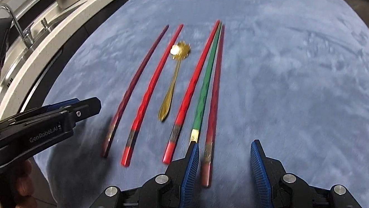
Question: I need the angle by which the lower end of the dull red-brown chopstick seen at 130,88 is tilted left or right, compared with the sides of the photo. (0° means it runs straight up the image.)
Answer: left by 26°

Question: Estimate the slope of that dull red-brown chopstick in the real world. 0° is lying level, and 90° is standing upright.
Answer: 1°

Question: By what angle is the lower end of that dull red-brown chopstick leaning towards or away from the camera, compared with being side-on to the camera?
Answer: towards the camera by 33°

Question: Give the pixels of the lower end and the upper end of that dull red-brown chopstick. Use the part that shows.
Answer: 103,156 and 168,25

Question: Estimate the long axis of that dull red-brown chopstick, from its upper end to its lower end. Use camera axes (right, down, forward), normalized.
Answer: x=-0.25, y=0.83, z=-0.49

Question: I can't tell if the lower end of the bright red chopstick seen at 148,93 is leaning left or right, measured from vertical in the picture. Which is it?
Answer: left

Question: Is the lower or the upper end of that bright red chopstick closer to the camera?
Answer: the lower end

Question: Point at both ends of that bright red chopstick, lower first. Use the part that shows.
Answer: 124,166 and 182,23

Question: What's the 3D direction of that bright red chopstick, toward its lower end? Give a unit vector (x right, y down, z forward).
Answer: x=-0.22, y=0.83, z=-0.51

